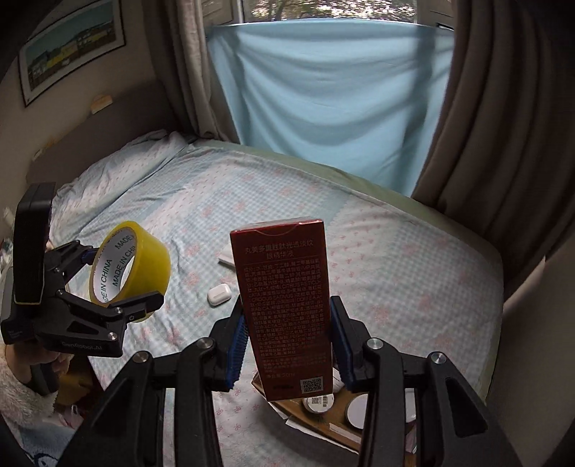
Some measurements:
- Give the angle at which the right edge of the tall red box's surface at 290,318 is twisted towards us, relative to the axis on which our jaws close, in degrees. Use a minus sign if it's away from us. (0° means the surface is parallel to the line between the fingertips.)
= -2
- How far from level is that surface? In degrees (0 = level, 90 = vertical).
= 44 degrees.
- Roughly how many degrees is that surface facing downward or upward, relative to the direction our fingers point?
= 9 degrees upward.
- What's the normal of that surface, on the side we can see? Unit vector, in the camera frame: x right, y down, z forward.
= x=0.03, y=0.05, z=-1.00
